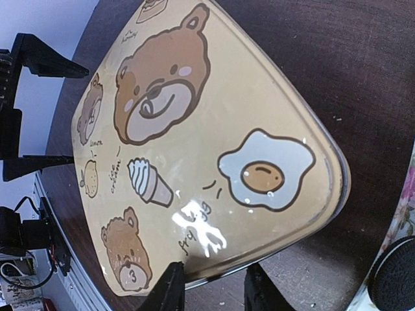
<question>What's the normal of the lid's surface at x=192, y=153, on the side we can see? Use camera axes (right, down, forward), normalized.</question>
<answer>[-0.61, -0.06, -0.79]</answer>
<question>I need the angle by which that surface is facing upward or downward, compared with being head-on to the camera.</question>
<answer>Upward by 5°.</answer>
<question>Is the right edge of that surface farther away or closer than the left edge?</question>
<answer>Closer.</answer>
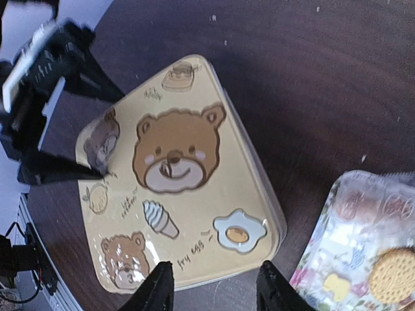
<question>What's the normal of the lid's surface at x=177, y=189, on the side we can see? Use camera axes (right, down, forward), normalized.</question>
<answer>[-0.39, -0.21, -0.90]</answer>
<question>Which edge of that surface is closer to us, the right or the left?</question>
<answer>The right edge.</answer>
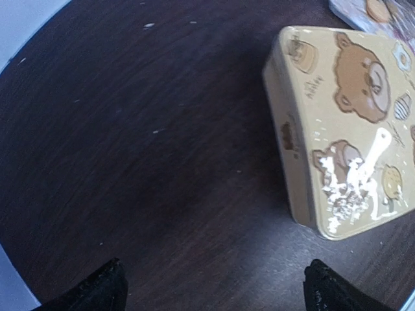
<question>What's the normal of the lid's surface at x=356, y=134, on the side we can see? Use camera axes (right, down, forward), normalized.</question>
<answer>[-0.01, -0.07, -1.00]</answer>
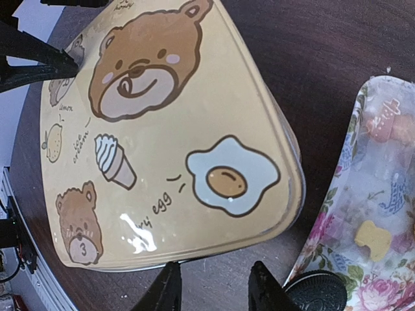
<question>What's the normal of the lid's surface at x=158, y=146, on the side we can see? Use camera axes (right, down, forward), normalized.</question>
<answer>[-0.42, -0.08, -0.91]</answer>
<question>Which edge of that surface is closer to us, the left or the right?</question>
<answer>The right edge.</answer>
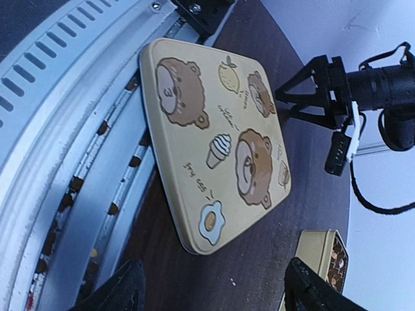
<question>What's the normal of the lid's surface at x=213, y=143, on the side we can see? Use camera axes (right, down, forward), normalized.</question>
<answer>[0.70, -0.12, -0.71]</answer>
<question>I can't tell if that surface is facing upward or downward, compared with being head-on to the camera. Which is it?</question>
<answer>Upward.</answer>
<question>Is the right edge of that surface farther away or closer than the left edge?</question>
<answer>Farther away.</answer>
